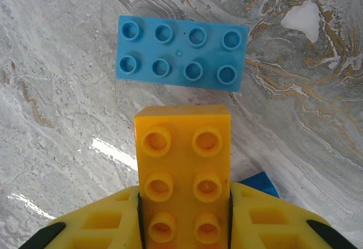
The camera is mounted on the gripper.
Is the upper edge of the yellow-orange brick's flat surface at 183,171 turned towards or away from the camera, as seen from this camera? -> towards the camera
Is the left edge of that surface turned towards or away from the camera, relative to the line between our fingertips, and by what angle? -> away from the camera by 2 deg
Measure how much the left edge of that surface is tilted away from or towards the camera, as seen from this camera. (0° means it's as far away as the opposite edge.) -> away from the camera by 2 deg
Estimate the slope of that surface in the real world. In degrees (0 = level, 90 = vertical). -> 4 deg
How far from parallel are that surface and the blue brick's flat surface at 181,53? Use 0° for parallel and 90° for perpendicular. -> 4 deg
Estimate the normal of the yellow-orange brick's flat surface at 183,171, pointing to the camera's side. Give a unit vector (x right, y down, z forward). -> [-0.04, 0.18, -0.98]
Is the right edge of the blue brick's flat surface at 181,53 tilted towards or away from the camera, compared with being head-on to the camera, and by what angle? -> towards the camera by 5 deg
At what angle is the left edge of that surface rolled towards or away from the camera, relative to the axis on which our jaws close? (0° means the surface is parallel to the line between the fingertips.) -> away from the camera by 5 deg
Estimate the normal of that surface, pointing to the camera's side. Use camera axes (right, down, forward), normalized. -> [-0.09, 0.21, -0.97]
